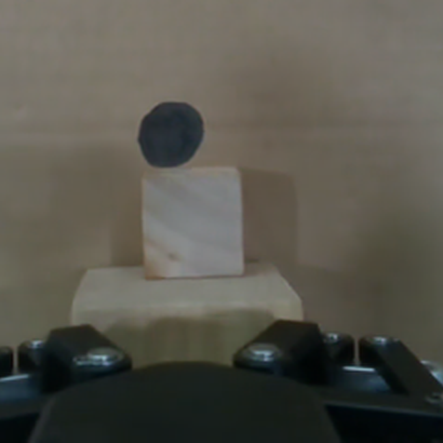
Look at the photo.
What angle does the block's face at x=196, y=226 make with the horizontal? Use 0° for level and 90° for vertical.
3°
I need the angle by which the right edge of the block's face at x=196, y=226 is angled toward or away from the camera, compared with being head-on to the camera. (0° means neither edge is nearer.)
2° toward the camera
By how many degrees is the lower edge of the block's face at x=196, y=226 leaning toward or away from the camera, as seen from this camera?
6° away from the camera
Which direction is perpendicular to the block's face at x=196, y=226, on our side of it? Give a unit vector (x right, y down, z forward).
(0.00, 0.09, -1.00)
